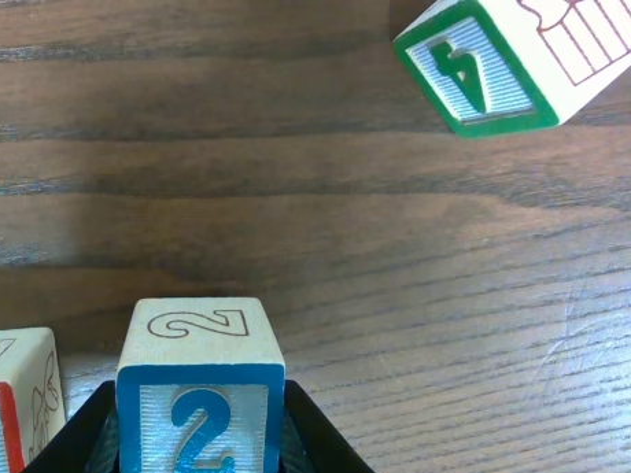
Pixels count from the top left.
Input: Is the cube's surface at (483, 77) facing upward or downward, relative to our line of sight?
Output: downward
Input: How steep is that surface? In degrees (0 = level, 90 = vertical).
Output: 89 degrees
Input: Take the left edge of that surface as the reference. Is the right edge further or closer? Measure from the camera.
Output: closer
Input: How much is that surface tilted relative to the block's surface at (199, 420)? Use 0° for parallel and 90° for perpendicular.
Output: 86 degrees
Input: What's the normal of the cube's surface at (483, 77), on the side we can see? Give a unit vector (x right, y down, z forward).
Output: x=-0.73, y=0.66, z=-0.16
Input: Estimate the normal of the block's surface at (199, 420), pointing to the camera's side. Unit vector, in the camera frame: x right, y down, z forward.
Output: x=0.30, y=0.21, z=-0.93
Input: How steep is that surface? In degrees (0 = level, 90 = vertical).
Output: 6 degrees
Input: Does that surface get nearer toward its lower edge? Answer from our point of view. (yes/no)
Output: no
